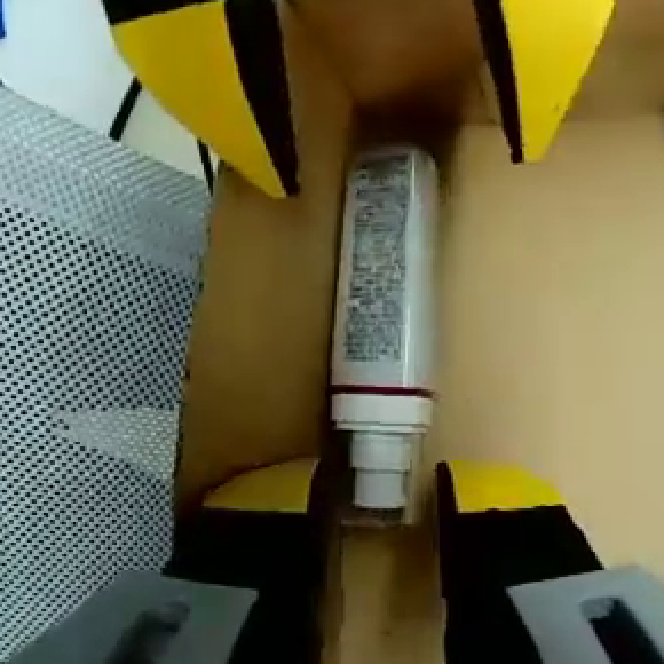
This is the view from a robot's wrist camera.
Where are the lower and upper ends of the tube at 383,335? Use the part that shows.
374,524 and 391,144
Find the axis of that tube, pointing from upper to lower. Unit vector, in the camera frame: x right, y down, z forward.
x=-0.07, y=0.98, z=-0.18
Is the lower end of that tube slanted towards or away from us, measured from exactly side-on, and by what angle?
Towards us by 12°.
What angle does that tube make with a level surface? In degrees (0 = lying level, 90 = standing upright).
1°.
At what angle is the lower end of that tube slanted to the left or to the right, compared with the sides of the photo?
To the left by 3°.
